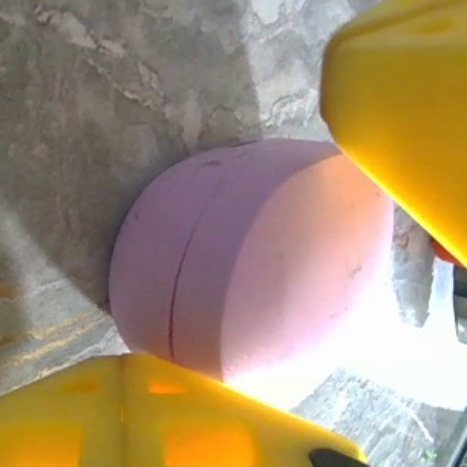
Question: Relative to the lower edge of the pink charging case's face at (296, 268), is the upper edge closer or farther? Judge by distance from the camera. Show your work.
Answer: Normal (right, down, forward): [0.73, 0.19, -0.66]
Result: closer

